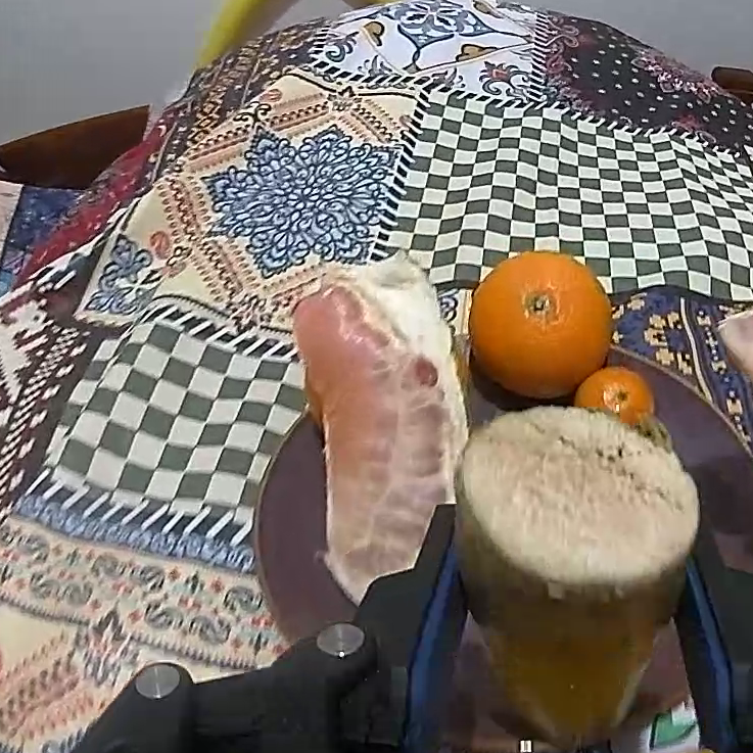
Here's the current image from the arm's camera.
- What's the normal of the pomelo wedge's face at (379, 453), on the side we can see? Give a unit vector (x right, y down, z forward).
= [-0.22, -0.09, -0.97]
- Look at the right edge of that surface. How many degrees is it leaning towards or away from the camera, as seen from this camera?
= Towards by 13 degrees
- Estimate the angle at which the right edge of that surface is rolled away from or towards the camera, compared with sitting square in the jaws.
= Away by 4 degrees
